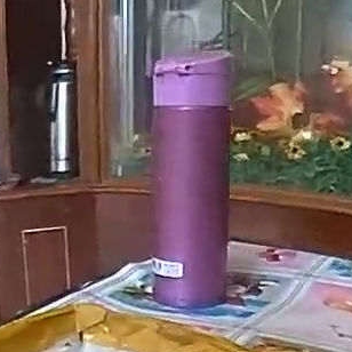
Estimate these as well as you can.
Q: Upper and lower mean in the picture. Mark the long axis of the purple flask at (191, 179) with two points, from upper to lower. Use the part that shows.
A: (192, 52) and (190, 308)
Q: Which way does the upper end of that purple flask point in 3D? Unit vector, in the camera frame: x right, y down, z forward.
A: x=0.00, y=-1.00, z=-0.09
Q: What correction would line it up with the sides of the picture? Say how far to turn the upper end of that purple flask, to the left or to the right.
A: Turn it 1 degree left.
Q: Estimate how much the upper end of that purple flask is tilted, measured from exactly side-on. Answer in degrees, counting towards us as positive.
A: 6
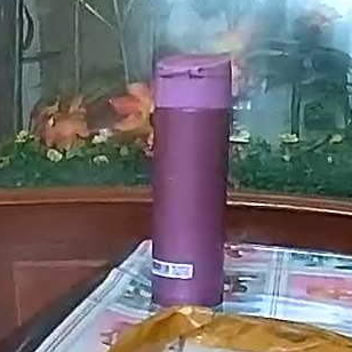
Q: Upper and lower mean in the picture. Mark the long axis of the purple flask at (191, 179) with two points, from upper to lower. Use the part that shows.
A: (196, 52) and (185, 308)
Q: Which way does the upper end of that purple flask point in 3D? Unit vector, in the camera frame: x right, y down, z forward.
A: x=0.03, y=-1.00, z=-0.09
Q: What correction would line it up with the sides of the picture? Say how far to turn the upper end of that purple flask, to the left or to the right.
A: Turn it 2 degrees left.
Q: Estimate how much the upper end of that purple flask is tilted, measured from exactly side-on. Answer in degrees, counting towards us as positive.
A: 6
